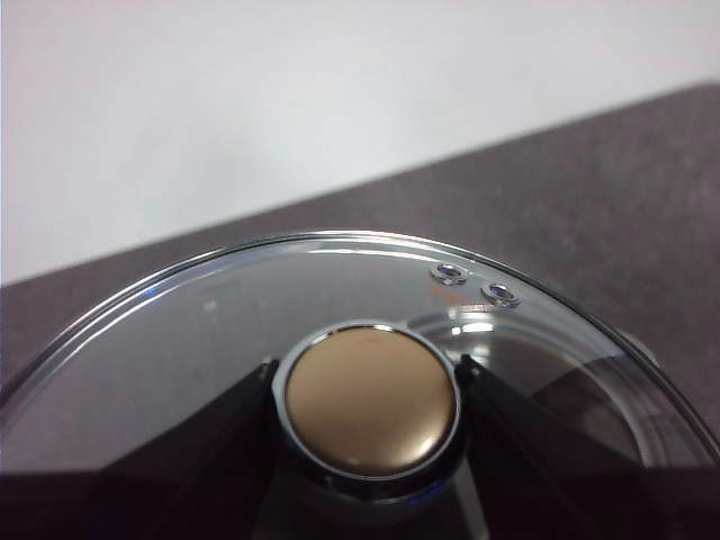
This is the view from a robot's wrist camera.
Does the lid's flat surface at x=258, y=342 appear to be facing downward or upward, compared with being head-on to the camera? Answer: up
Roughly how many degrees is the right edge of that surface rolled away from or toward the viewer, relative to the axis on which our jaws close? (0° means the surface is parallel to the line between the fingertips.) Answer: 3° away
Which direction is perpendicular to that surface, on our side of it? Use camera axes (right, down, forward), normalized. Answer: [0.03, -0.60, -0.80]
